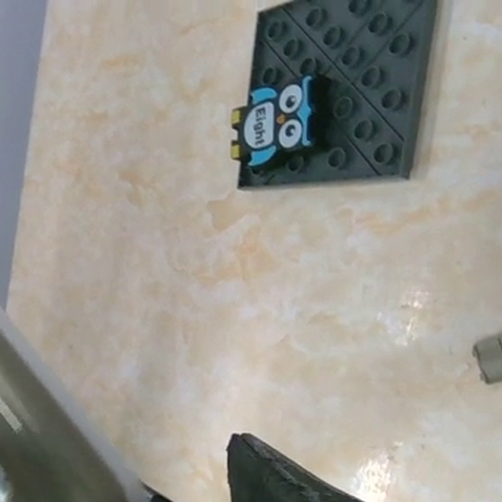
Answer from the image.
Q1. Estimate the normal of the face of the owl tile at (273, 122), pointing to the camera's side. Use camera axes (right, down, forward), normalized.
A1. [-0.63, -0.11, -0.77]

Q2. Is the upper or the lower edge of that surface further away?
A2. upper

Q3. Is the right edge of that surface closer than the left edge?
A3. yes

